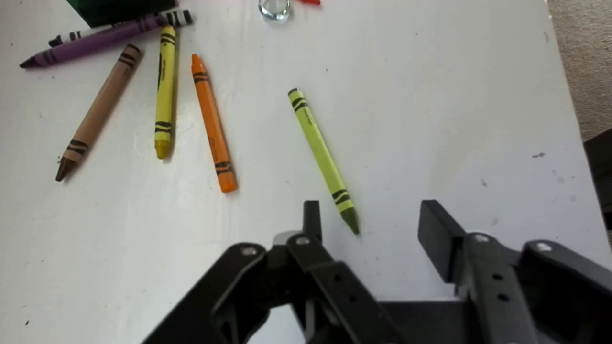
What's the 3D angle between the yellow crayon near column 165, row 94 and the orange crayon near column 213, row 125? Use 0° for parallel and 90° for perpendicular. 13 degrees
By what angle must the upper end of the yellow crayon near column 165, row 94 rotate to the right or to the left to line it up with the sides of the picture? turn it 3 degrees left
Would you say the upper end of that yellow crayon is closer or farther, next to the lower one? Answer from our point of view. farther
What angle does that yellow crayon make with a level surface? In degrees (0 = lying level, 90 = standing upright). 1 degree
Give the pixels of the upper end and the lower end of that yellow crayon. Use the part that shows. column 169, row 25 and column 162, row 158
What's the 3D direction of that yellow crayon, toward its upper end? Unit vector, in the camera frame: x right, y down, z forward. x=-0.07, y=-0.96, z=0.29
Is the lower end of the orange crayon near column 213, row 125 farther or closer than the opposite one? closer
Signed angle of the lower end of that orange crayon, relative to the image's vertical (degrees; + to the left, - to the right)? -14
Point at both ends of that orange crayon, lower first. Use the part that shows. column 229, row 192 and column 194, row 54
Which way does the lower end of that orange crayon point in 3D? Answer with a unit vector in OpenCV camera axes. x=0.30, y=0.91, z=-0.29
